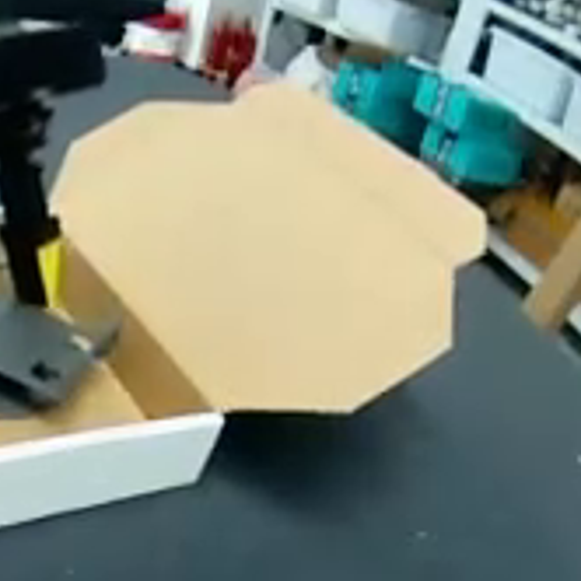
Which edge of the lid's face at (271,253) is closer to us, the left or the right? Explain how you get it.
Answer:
Normal (right, down, forward): x=-0.09, y=-0.66, z=-0.74
Result: The right edge.
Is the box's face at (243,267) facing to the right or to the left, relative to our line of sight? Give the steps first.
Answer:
Normal (right, down, forward): x=-0.09, y=-0.66, z=-0.74
Result: To the left.
